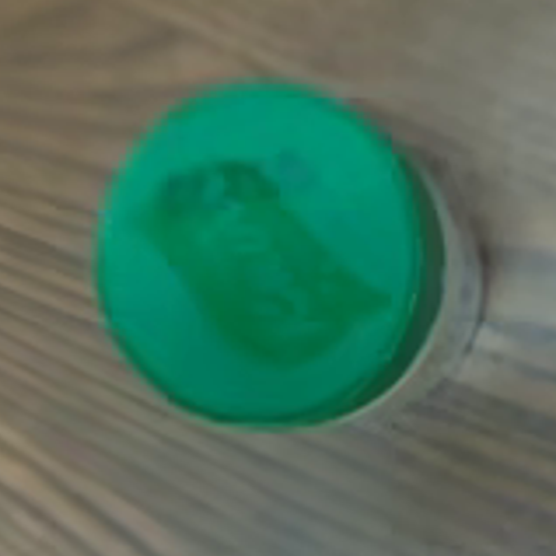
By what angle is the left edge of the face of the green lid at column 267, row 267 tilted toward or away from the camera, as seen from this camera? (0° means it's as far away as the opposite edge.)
away by 16°
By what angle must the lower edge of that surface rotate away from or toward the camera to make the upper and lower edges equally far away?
turn it away from the camera by 4°
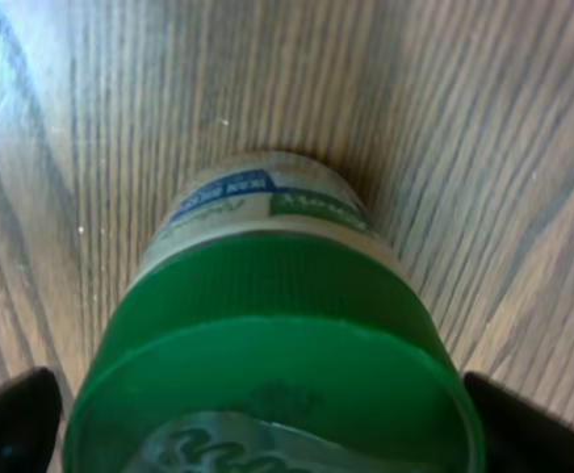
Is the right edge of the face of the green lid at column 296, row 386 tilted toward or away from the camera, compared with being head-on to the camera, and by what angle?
away by 7°
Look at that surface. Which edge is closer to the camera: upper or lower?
upper
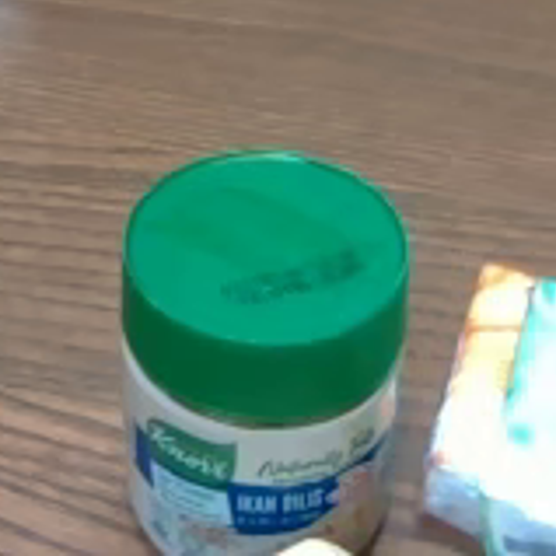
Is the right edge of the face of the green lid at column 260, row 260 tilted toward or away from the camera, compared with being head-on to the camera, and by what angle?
away by 4°
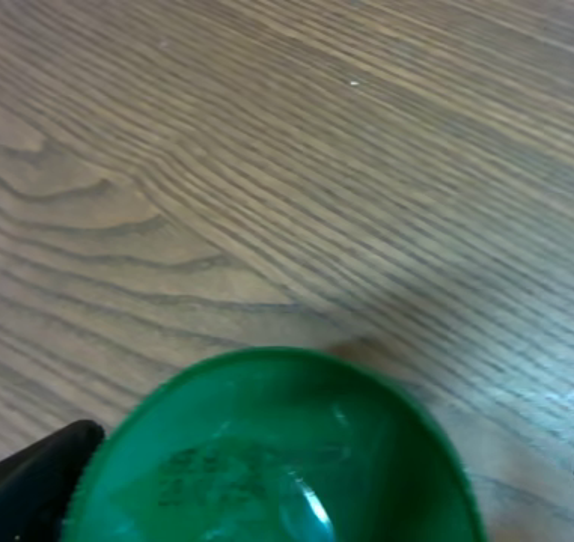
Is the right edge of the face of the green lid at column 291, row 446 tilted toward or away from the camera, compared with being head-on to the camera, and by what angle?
toward by 14°
